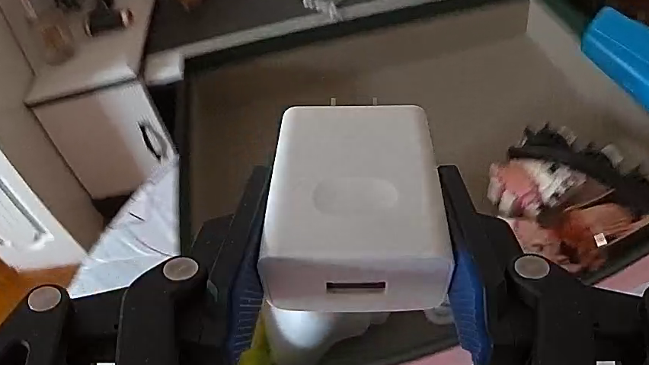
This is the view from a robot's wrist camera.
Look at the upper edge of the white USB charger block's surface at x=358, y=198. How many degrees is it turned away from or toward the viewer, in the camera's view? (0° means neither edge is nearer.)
42 deg away from the viewer
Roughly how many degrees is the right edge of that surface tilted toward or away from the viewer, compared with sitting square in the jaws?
1 deg toward the viewer
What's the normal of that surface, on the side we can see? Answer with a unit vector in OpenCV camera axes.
x=-0.04, y=-0.69, z=-0.72
